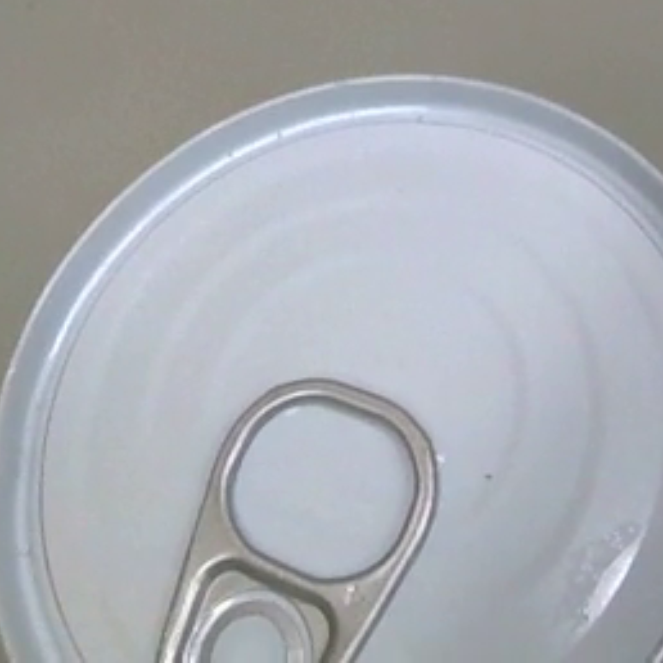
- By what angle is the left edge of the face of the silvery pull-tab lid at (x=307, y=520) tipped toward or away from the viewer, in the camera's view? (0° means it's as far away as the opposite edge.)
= 14 degrees away
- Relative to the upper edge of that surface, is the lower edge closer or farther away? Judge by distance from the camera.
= closer
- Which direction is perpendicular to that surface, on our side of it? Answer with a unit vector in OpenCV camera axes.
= [-0.22, -0.41, -0.89]
